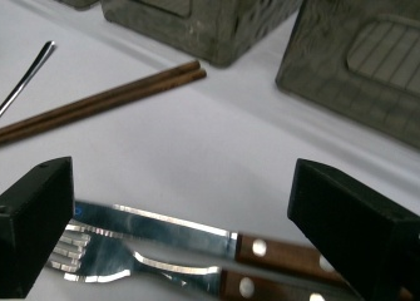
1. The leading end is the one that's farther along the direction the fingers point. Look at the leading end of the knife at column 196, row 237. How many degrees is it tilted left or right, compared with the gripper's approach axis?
71° left
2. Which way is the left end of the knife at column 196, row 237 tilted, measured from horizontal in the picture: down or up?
Up
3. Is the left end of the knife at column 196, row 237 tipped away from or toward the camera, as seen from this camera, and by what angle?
6° away from the camera
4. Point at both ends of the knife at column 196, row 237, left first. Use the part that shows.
column 73, row 209 and column 346, row 272
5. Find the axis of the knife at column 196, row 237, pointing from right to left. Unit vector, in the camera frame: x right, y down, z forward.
[-0.99, -0.14, 0.09]
